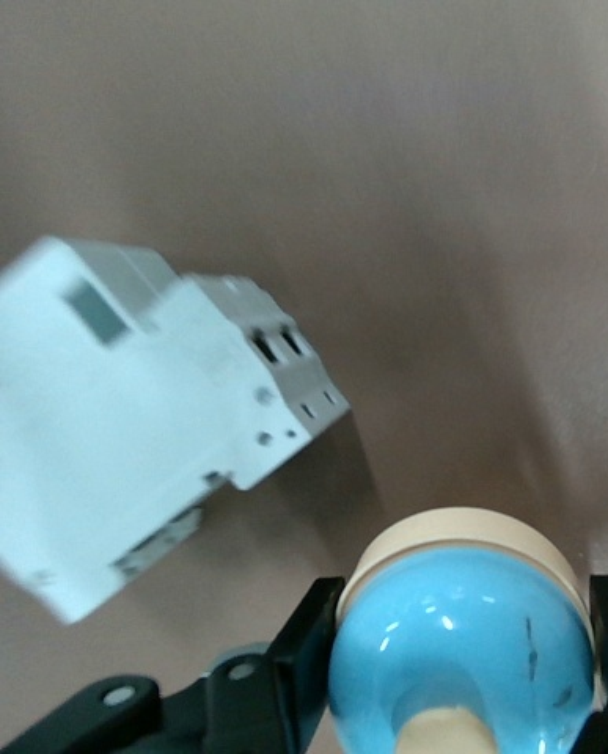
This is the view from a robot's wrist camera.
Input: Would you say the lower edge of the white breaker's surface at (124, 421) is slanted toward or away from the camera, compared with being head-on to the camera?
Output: away
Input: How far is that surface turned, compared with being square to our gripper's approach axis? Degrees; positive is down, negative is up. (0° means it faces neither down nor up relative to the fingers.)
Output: 1
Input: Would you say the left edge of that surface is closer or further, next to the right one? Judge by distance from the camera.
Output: further
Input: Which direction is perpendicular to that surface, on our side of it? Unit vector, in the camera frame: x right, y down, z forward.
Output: x=-0.31, y=0.14, z=-0.94
